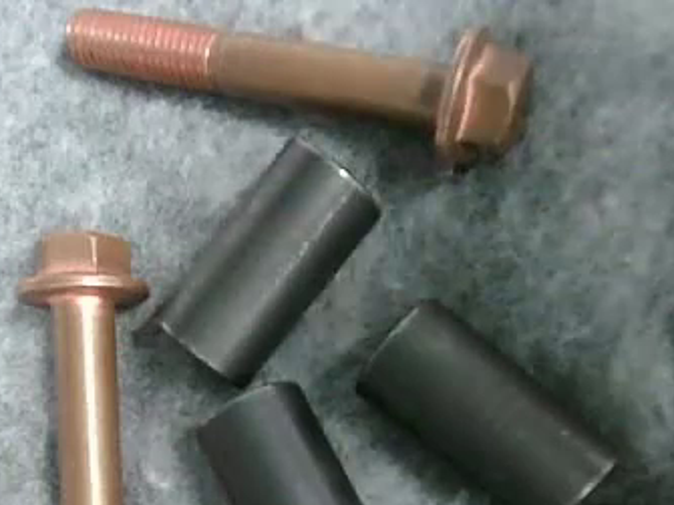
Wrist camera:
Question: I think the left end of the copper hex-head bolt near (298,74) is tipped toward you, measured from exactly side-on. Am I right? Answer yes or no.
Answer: No

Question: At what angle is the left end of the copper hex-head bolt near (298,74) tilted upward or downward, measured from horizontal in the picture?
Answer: Up by 10°

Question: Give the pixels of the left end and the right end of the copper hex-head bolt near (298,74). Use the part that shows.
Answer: (66,34) and (526,112)

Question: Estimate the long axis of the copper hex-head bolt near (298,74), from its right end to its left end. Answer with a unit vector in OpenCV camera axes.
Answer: [-0.92, -0.22, 0.32]

